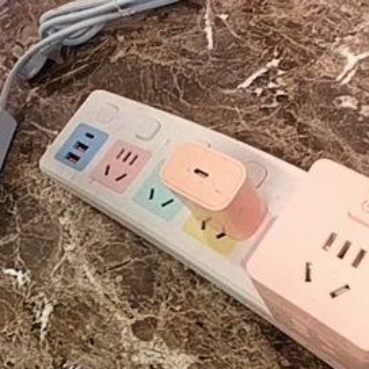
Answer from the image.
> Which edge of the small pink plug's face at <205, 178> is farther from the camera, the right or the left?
The left edge
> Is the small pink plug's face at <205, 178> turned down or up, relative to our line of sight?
Up
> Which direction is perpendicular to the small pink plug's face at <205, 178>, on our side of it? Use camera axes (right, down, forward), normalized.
x=-0.37, y=-0.41, z=-0.83
